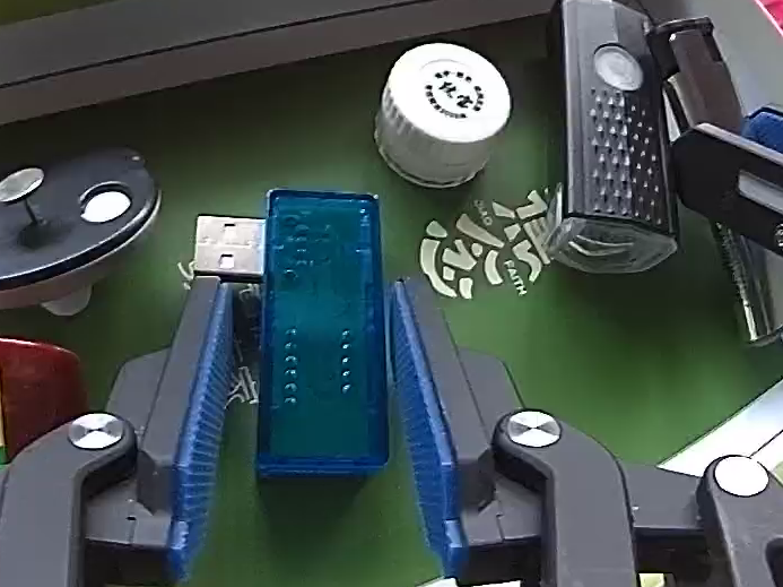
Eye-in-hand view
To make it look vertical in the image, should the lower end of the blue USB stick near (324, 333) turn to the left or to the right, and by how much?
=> turn it 1 degree to the left
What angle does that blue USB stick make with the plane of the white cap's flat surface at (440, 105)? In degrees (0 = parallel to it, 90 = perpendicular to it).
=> 1 degree
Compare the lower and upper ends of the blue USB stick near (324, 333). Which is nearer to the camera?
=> the lower end
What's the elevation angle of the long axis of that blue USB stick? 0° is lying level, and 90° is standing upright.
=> 3 degrees
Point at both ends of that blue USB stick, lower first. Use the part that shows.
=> (326, 475) and (322, 190)
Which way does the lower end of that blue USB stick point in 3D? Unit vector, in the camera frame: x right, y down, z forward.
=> (0.06, 0.94, -0.33)
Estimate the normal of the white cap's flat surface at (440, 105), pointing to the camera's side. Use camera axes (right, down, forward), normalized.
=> (0.20, -0.35, -0.92)
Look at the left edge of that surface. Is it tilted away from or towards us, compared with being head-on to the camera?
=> towards us
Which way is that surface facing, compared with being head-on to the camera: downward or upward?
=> upward
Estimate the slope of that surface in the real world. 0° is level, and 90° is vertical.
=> 2 degrees
